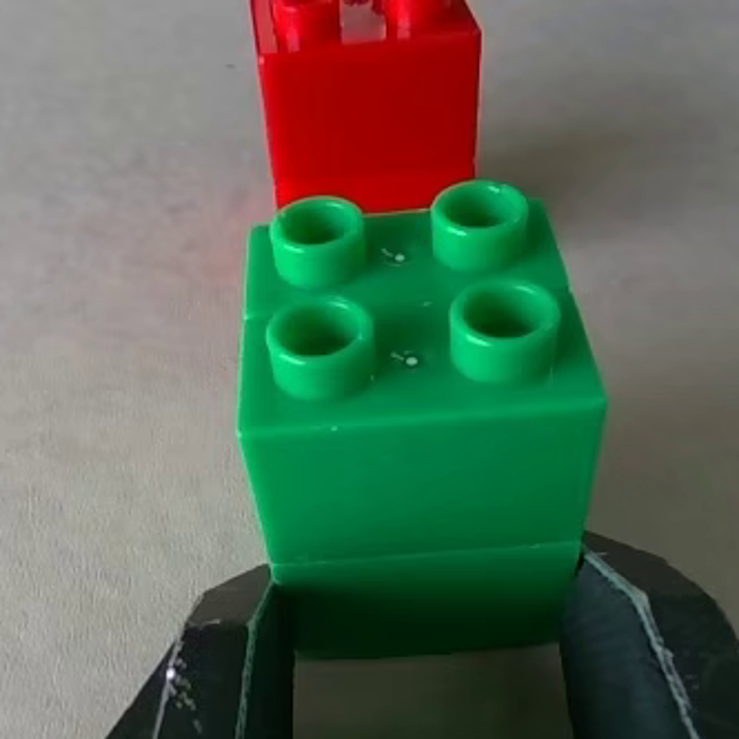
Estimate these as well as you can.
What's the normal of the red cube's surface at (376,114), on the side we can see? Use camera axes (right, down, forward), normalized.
(0.10, 0.68, -0.73)

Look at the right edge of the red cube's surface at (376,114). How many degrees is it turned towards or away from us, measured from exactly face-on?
away by 7°

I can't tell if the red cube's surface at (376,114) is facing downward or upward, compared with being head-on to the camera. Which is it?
down

